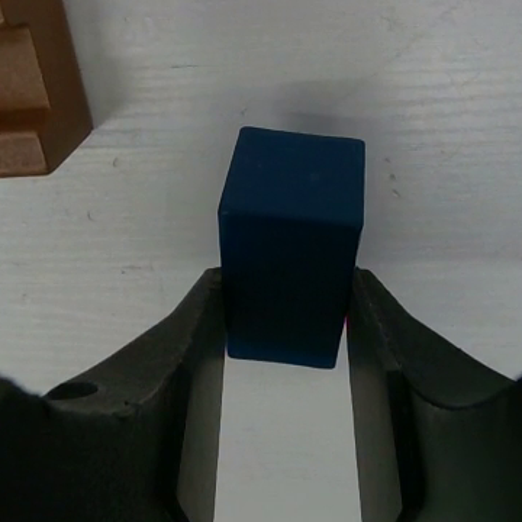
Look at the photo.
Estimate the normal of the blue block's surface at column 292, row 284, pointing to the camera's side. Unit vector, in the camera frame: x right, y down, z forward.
[-0.10, 0.69, -0.72]

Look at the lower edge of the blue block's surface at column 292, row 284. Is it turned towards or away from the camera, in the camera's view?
away from the camera

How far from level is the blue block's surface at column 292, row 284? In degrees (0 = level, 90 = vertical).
10 degrees

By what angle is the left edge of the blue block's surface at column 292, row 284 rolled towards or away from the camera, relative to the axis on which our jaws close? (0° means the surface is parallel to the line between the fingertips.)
away from the camera by 3 degrees

